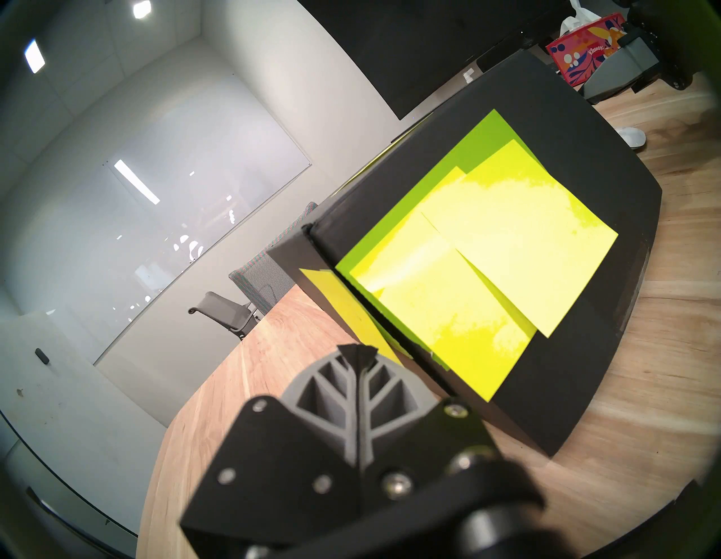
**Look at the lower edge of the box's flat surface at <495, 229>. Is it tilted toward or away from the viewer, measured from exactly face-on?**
Toward

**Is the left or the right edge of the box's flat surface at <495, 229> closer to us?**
Left

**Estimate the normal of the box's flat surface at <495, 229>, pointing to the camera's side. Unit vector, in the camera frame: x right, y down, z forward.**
[0.10, -0.12, -0.99]

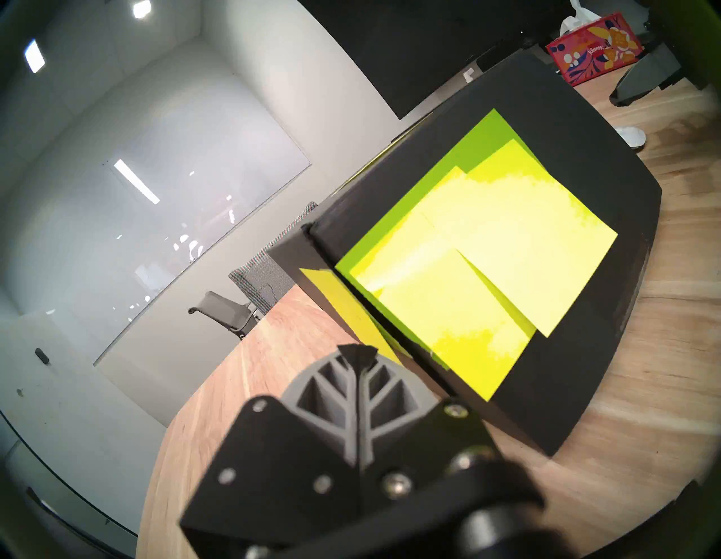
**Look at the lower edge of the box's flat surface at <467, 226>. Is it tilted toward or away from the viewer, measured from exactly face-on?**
Toward

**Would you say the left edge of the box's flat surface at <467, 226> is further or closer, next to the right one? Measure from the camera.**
Closer

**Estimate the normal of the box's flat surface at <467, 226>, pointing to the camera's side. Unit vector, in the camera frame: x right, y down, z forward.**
[0.10, -0.25, -0.96]

